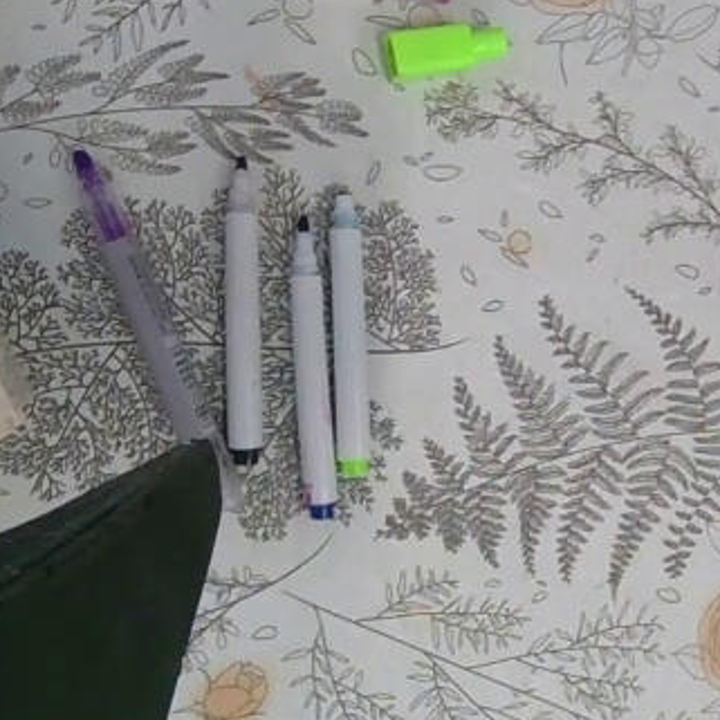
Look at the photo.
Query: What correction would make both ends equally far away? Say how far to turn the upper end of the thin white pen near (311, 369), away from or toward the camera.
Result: turn it away from the camera by 3°
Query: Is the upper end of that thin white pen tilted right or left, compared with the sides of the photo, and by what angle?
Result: left by 4°
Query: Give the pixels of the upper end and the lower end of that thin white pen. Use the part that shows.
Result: (302, 218) and (321, 520)
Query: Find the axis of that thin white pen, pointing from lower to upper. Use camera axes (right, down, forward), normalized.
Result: (-0.06, -1.00, -0.05)
